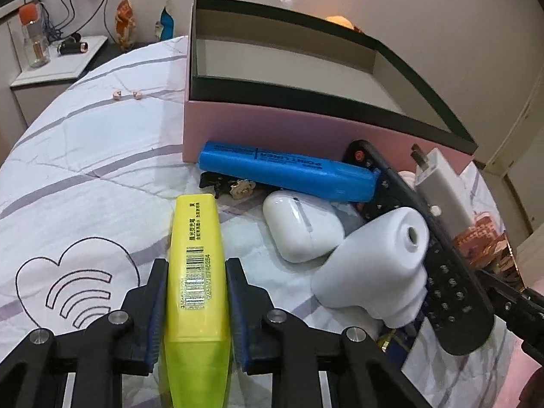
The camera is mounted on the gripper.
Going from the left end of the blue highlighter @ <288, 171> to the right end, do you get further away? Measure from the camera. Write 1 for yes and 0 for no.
1
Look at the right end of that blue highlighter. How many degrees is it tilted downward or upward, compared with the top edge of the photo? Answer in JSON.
{"direction": "down", "degrees": 12}
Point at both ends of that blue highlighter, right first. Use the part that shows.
<376, 193> and <198, 154>
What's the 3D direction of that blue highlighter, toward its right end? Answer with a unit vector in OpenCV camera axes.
x=0.97, y=0.20, z=0.13
